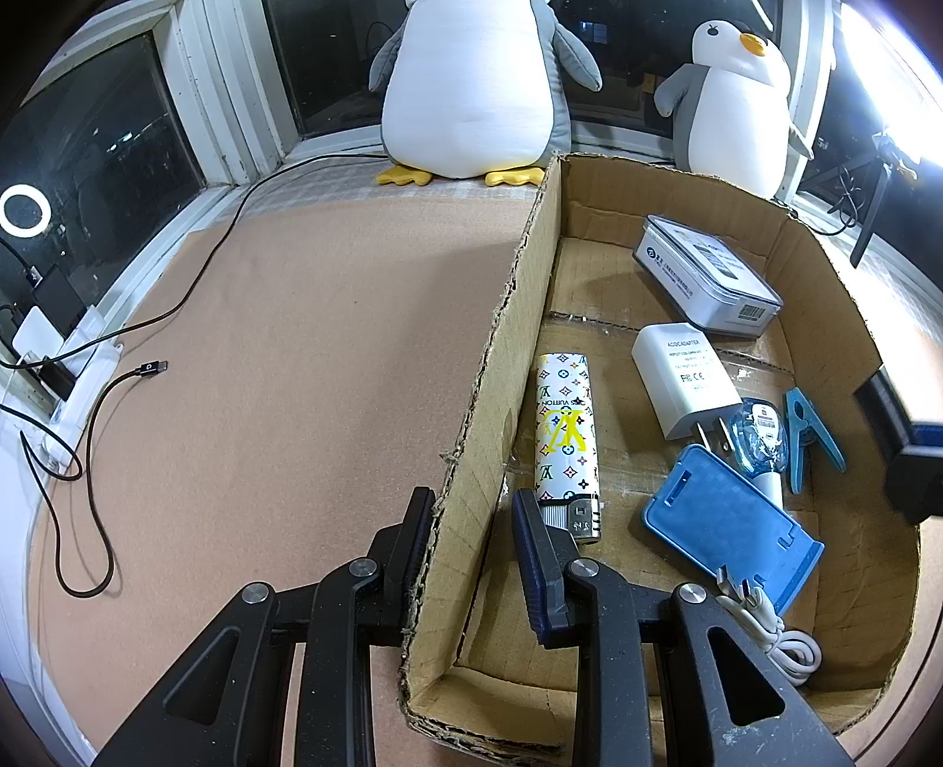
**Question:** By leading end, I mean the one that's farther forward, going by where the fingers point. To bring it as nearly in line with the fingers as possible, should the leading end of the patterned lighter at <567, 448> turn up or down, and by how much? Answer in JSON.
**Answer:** {"turn": "down", "degrees": 42}

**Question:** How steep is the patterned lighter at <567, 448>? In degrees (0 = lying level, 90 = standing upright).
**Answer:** 2 degrees.

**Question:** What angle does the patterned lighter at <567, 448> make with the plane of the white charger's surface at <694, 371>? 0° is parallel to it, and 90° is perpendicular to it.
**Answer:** 1 degree.

